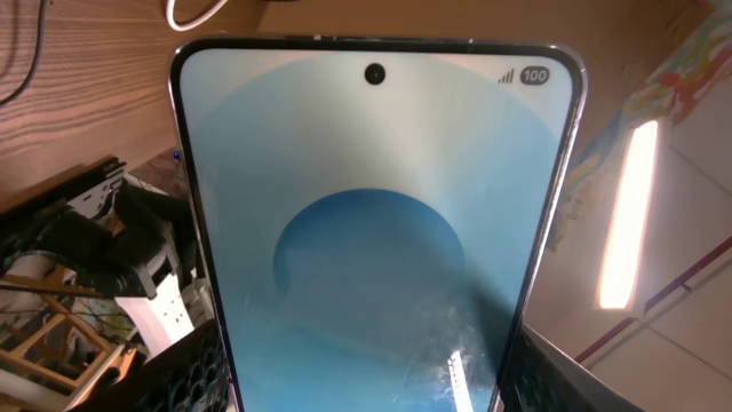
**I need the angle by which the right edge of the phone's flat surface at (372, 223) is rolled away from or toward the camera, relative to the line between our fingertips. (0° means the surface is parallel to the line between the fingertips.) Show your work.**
Normal (right, down, forward): [0.00, 0.39, -0.92]
Line between the fingertips: [1.00, 0.01, 0.00]
Result: 0 degrees

